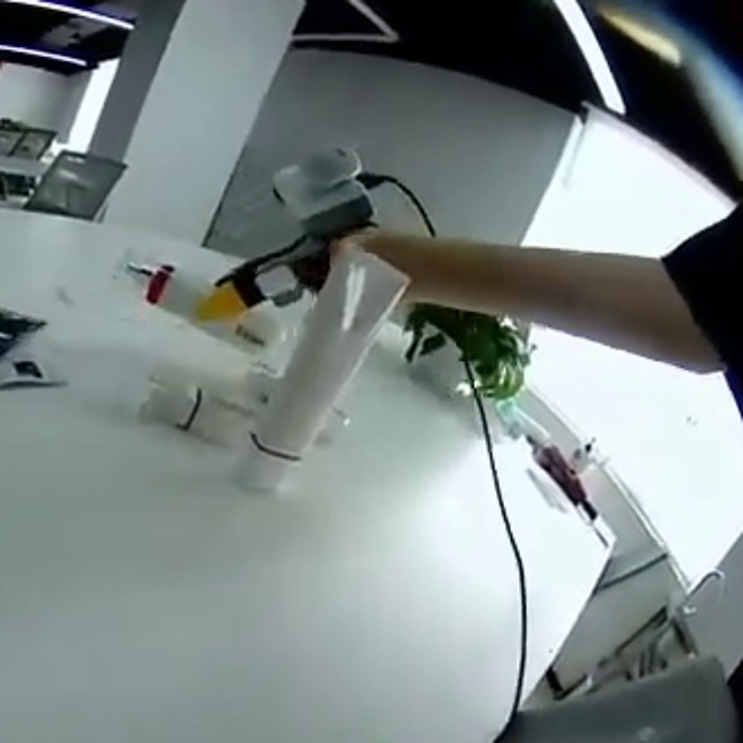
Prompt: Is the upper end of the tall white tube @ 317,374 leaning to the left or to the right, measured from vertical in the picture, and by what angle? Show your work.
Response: Ends: upper 379,259; lower 250,488
Result: right by 29°

